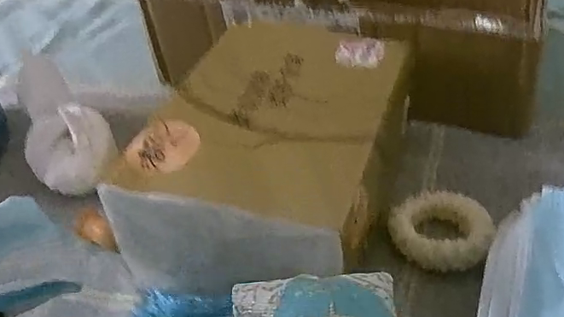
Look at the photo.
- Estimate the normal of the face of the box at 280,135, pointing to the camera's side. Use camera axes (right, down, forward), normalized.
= x=-0.07, y=-0.76, z=-0.65
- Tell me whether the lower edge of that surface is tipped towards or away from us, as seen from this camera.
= Towards us
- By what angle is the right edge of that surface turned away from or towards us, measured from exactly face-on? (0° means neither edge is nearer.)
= 6° towards us
